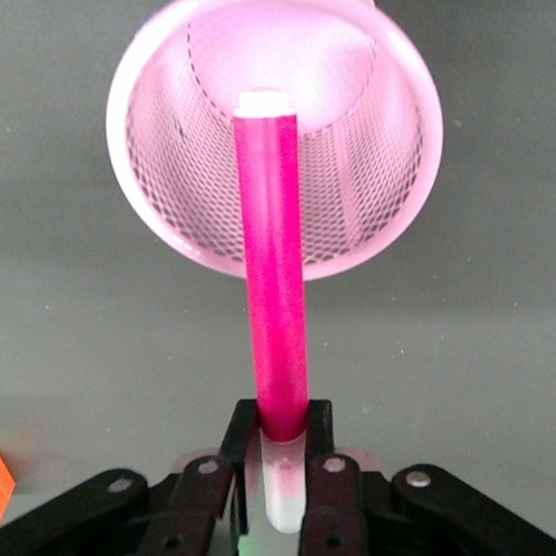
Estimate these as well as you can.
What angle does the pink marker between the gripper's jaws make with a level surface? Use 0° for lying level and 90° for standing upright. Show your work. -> Ends: upper 266,90; lower 285,441
Axis, lower to upper (right, down, forward): [-0.05, -0.92, -0.39]
Up: [-0.02, 0.66, -0.75]
Result: 18°
